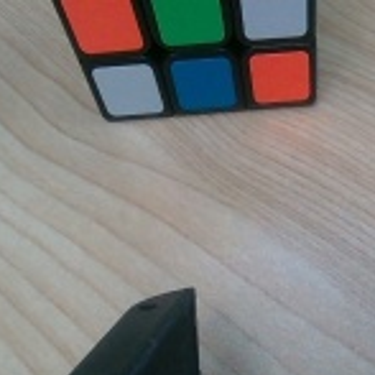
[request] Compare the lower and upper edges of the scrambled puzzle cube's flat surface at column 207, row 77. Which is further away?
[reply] The lower edge
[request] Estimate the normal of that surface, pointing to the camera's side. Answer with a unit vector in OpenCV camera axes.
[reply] (-0.04, 0.72, -0.69)
